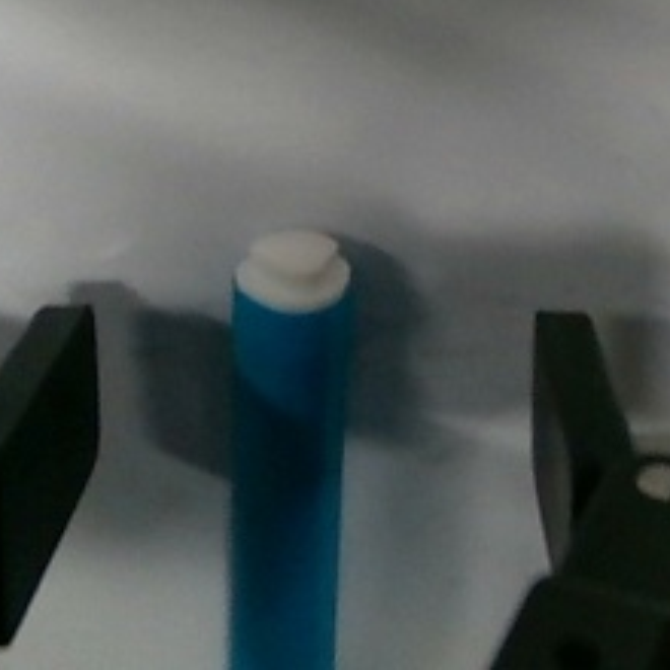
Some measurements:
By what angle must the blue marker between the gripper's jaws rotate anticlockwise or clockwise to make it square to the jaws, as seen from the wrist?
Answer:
turn it anticlockwise by 3°
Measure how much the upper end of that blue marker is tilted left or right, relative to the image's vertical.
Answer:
right by 1°
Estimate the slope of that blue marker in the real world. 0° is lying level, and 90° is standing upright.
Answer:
0°
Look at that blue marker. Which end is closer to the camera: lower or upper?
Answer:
upper
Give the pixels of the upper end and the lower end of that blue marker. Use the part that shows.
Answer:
[291, 232] and [283, 669]
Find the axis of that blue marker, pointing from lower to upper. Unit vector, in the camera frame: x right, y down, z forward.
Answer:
(0.02, -0.86, -0.51)
